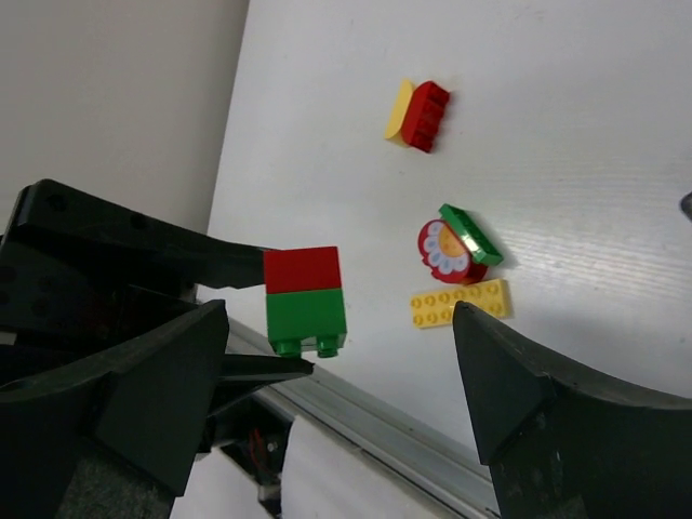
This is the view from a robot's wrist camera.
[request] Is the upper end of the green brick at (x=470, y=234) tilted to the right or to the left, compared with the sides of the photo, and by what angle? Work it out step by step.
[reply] Ends: upper (x=444, y=204); lower (x=496, y=266)
Result: left by 40 degrees
